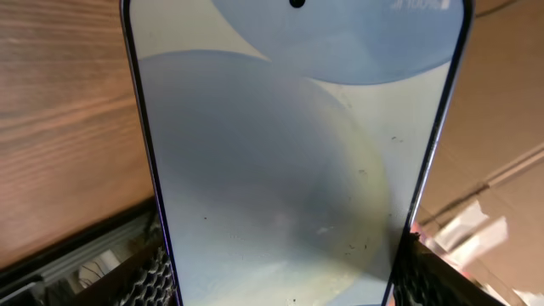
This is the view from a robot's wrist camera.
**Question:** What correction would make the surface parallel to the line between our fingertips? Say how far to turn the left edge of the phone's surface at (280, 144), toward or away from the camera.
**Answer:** 0 degrees

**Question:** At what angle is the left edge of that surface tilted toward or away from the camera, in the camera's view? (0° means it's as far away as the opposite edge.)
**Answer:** Toward the camera by 1 degree

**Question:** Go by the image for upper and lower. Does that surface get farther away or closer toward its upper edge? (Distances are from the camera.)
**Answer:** Closer

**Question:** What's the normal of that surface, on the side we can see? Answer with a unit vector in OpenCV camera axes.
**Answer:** [-0.01, 0.41, -0.91]

